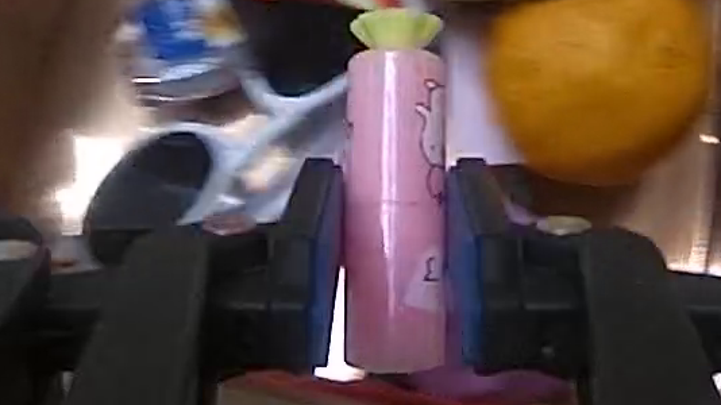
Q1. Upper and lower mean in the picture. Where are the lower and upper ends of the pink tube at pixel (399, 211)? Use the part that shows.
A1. (400, 371) and (399, 49)

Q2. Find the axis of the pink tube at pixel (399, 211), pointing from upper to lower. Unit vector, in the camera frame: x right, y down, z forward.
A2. (-0.01, 0.95, -0.30)

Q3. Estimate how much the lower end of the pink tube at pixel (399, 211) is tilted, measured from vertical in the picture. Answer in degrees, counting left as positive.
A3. 0

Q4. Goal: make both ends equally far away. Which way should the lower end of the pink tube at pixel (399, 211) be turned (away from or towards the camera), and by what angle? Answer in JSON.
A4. {"turn": "away", "degrees": 17}

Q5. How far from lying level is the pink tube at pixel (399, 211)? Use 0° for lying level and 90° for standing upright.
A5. 4°

